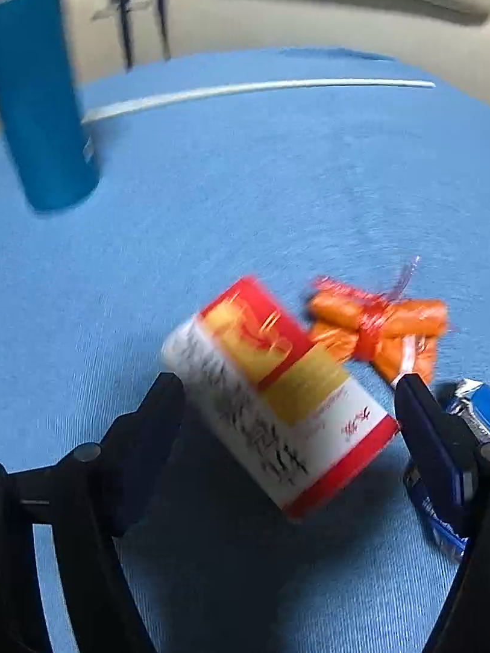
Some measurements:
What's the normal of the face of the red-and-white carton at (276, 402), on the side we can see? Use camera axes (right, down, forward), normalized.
x=-0.20, y=-0.34, z=-0.92
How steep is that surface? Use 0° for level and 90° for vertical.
17°
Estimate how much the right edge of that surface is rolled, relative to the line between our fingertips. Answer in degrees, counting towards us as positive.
7
